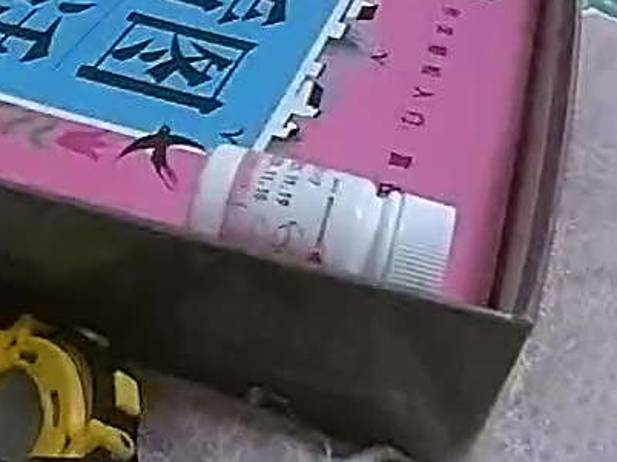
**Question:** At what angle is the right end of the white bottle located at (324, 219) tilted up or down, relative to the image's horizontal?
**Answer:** 16 degrees down.

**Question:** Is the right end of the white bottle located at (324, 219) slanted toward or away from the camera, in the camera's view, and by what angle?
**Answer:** 1 degree toward.

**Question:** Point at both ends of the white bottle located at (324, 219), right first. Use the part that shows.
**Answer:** (451, 257) and (197, 183)

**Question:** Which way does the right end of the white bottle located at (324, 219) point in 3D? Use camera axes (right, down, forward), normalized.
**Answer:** (0.96, 0.28, -0.04)

